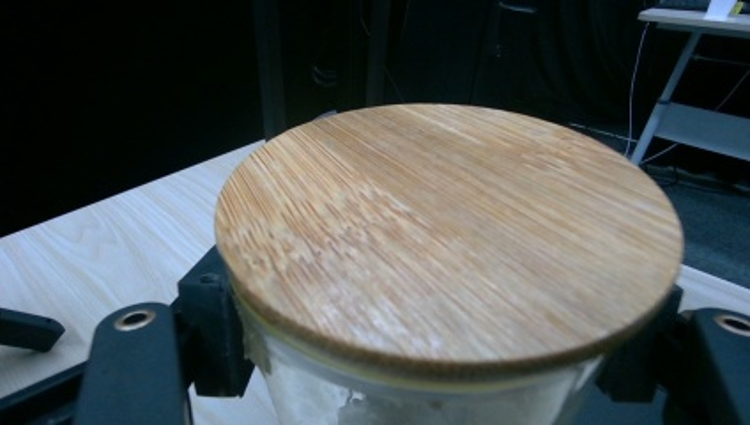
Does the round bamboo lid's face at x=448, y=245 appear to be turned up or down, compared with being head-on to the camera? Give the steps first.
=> Normal (right, down, forward): (-0.01, -0.79, -0.61)
Result: Up.
